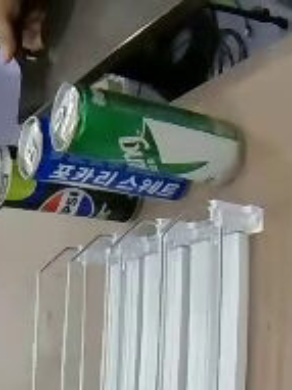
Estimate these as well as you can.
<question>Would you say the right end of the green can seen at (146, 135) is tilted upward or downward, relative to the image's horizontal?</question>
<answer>Down.</answer>
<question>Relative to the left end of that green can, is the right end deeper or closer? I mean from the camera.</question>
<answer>Deeper.</answer>
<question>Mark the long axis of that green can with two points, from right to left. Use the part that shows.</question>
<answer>(240, 160) and (50, 115)</answer>
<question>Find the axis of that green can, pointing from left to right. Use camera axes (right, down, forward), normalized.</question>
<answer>[0.90, 0.18, 0.39]</answer>
